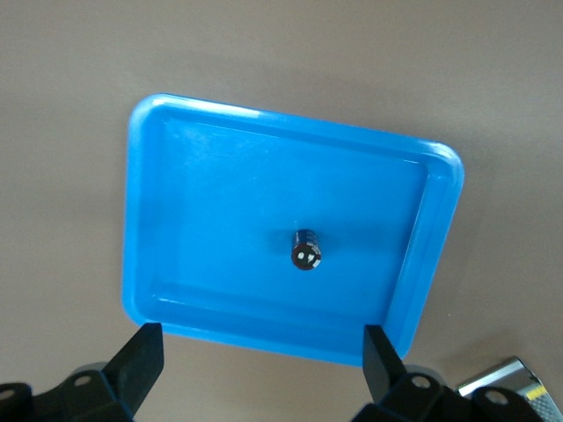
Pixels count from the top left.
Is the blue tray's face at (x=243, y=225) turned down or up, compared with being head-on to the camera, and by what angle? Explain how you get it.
Normal (right, down, forward): x=-0.03, y=0.26, z=-0.97
Result: 18° down
